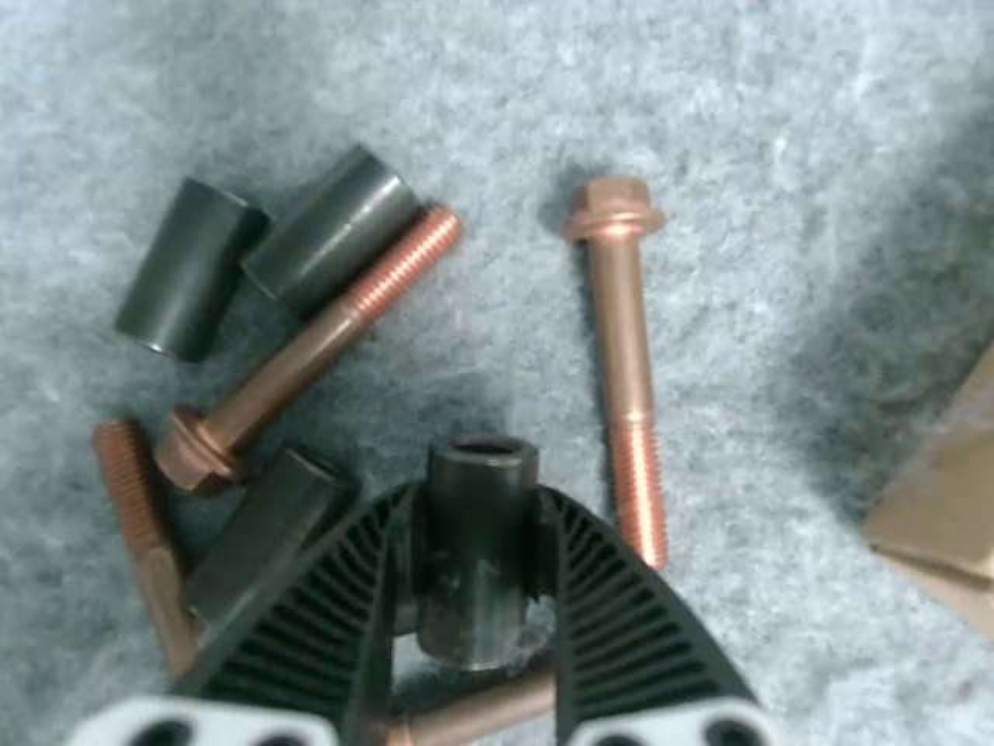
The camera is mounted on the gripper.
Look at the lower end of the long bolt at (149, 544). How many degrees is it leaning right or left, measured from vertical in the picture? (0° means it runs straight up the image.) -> right by 17°
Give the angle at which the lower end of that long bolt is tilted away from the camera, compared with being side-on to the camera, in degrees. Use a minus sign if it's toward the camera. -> -9
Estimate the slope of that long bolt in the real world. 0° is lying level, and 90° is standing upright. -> 3°
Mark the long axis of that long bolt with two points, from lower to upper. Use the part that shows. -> (187, 670) and (111, 420)
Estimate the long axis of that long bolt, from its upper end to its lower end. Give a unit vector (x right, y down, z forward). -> [0.38, 0.90, -0.20]
